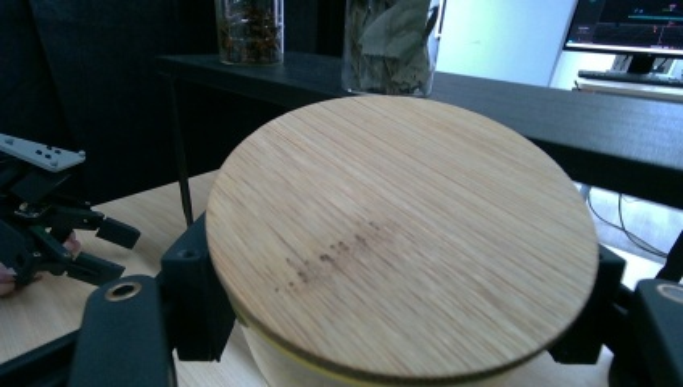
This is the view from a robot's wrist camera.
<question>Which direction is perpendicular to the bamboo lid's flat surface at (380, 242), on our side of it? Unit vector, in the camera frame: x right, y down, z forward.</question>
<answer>[-0.01, -0.73, -0.68]</answer>
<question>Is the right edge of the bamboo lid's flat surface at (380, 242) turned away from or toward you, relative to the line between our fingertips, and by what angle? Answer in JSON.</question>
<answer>{"direction": "toward", "degrees": 1}</answer>
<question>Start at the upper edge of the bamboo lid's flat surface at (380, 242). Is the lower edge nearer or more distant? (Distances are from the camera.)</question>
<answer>Nearer.</answer>
